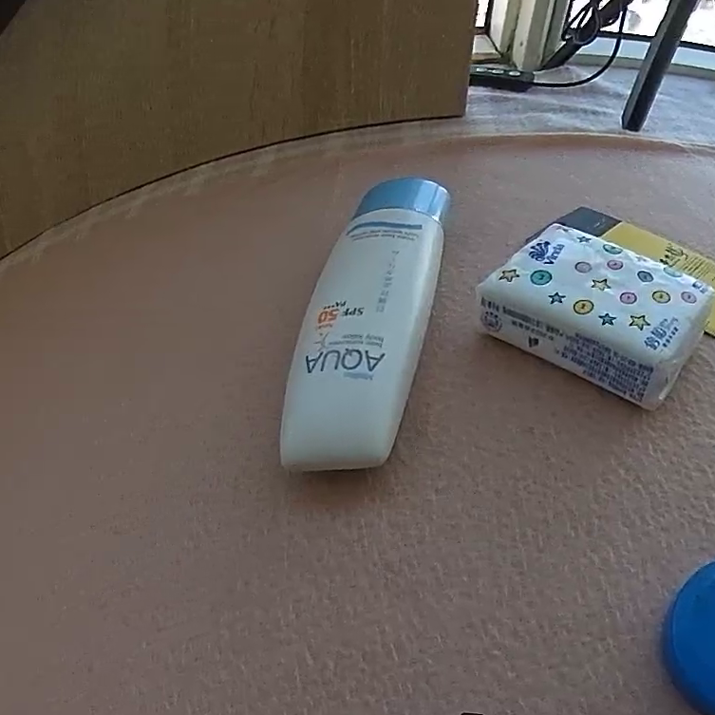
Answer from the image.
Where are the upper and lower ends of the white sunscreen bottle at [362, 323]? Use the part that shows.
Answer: [419, 177] and [324, 476]
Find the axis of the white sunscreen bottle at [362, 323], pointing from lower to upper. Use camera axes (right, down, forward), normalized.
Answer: [0.20, -0.76, 0.62]
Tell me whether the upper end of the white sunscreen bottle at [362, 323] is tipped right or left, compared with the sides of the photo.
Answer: Right.
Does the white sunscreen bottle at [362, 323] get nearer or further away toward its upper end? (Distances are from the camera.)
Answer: Further away.
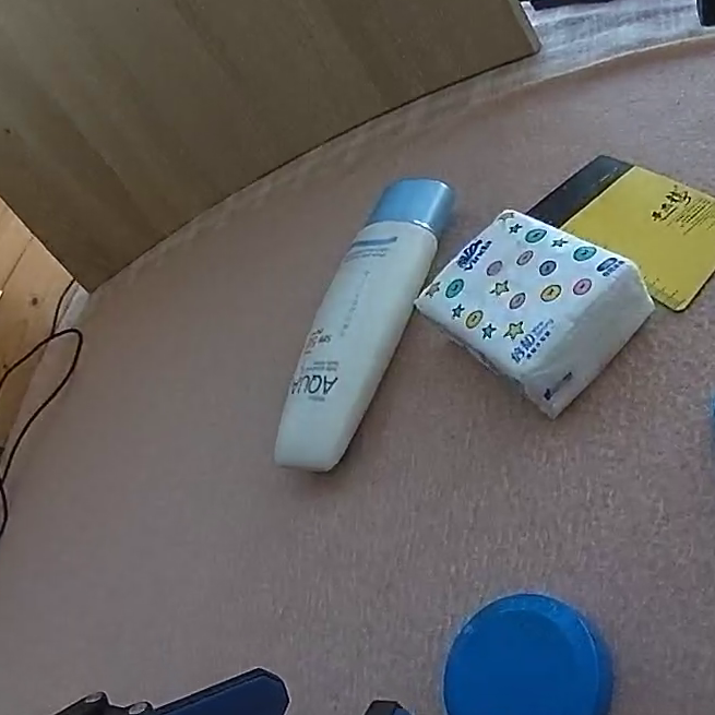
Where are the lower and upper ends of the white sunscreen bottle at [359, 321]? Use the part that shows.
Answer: [301, 473] and [426, 175]
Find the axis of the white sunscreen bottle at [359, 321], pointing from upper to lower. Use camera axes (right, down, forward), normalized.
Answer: [-0.34, 0.88, -0.35]
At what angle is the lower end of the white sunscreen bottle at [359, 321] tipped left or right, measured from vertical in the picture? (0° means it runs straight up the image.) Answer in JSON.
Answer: {"direction": "left", "degrees": 23}
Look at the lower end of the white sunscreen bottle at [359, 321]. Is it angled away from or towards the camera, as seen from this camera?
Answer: Towards.
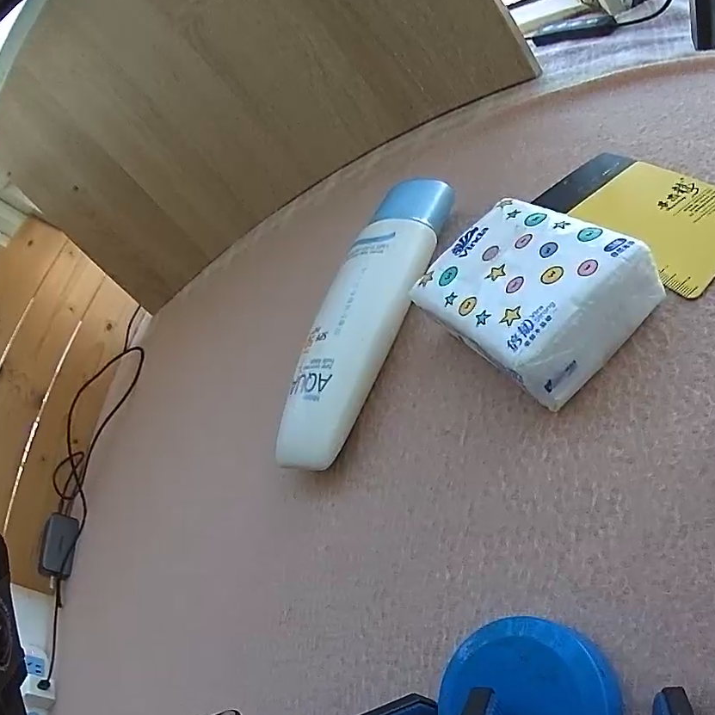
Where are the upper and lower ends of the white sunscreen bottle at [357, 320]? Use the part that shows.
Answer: [433, 177] and [298, 472]
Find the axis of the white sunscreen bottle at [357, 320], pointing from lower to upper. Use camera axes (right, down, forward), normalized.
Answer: [0.35, -0.88, 0.31]
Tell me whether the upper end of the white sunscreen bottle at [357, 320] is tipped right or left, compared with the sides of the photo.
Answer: Right.
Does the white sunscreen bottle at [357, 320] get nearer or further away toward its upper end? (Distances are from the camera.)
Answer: Further away.
